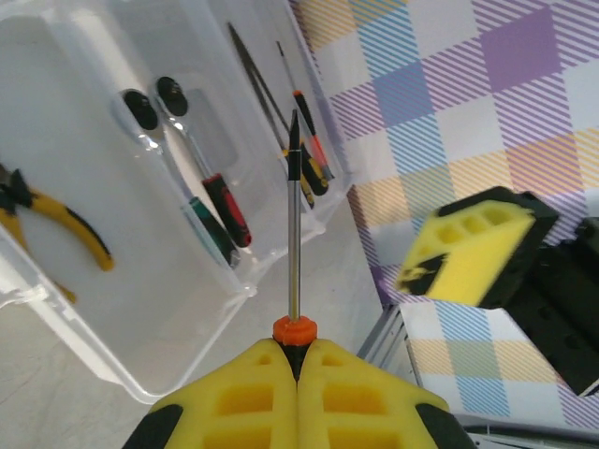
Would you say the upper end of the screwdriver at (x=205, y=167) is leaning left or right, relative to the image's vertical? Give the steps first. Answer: Ends: upper (x=157, y=79); lower (x=247, y=245)
Result: left
